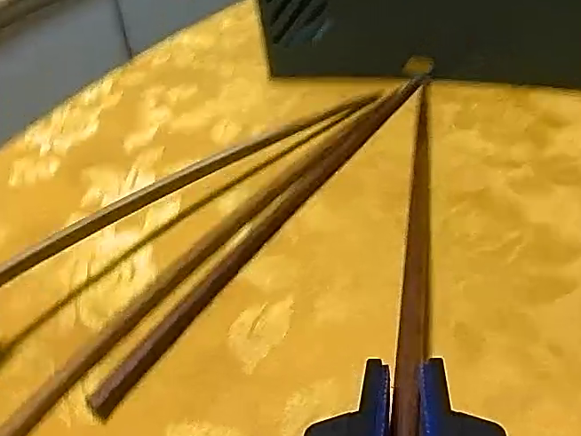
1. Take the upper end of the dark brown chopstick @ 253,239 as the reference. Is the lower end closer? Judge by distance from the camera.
Yes
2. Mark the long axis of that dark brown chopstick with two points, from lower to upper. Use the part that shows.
96,415 and 423,72
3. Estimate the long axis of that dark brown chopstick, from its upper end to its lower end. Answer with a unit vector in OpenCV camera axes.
x=-0.54, y=0.57, z=-0.62
